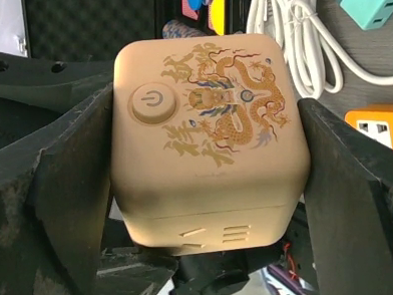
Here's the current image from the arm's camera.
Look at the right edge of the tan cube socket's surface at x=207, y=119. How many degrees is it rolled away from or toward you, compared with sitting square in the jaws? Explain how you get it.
Normal (right, down, forward): [-0.04, -0.44, -0.90]
Line between the fingertips: [1.00, 0.01, -0.05]
Result: 0 degrees

